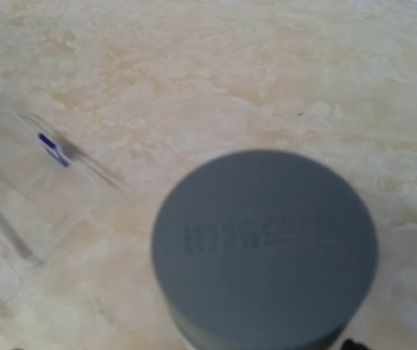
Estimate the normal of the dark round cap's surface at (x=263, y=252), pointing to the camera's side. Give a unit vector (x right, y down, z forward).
(-0.13, -0.62, -0.77)
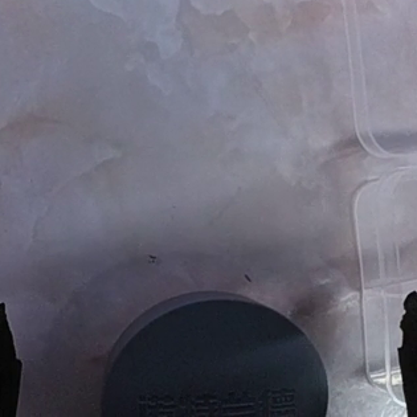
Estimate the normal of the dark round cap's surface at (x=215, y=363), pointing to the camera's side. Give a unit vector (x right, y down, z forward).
(0.14, -0.13, -0.98)
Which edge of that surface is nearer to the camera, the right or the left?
left
